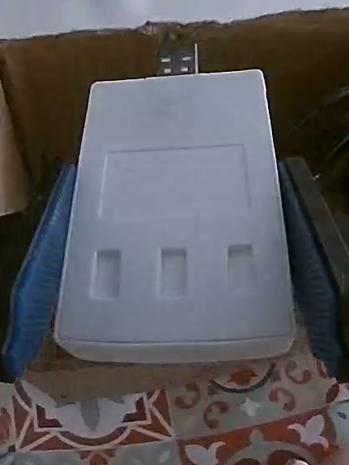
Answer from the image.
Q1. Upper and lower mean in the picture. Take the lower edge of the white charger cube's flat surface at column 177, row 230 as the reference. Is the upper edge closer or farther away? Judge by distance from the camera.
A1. Farther away

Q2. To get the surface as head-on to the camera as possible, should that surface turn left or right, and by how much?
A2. Turn it right by 3°

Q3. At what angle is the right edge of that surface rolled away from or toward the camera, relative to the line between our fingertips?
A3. Toward the camera by 4°

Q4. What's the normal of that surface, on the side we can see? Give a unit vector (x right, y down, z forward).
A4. [-0.06, -0.40, -0.91]

